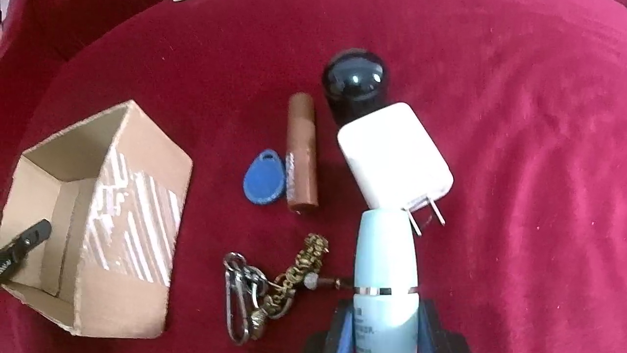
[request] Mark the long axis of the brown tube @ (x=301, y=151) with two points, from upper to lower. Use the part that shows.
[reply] (x=301, y=92) and (x=302, y=210)
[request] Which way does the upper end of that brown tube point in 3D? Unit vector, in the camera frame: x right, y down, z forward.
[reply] x=-0.04, y=-0.90, z=0.44
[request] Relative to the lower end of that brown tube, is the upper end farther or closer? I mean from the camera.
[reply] Farther
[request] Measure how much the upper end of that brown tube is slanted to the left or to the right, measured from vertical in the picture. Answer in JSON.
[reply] {"direction": "none", "degrees": 0}
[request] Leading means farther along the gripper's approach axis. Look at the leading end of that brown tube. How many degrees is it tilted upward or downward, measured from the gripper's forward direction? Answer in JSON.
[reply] {"direction": "up", "degrees": 60}
